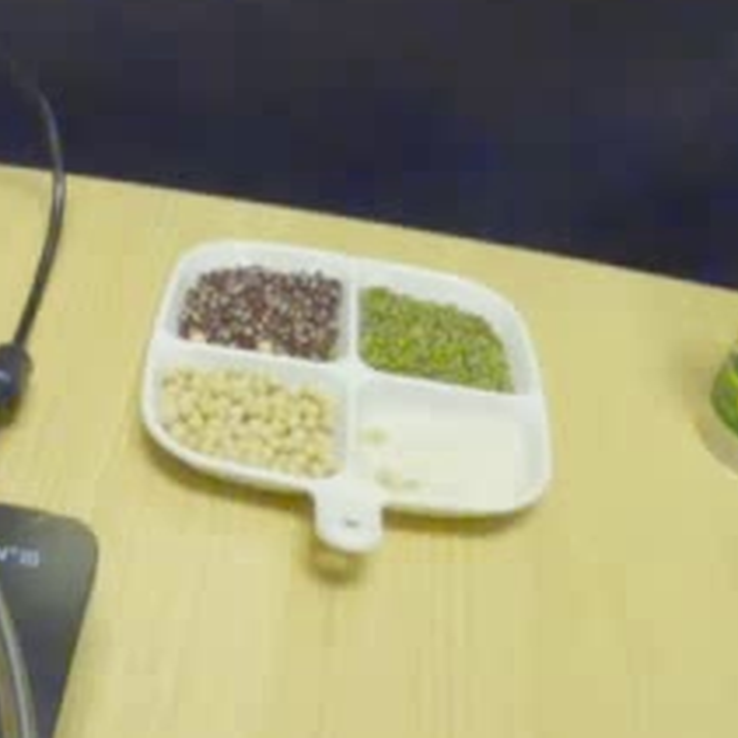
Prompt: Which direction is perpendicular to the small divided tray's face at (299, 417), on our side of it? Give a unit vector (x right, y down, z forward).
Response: x=0.25, y=-0.75, z=-0.61

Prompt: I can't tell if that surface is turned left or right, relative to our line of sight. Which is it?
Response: right

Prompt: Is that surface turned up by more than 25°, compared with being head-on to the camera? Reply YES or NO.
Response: YES

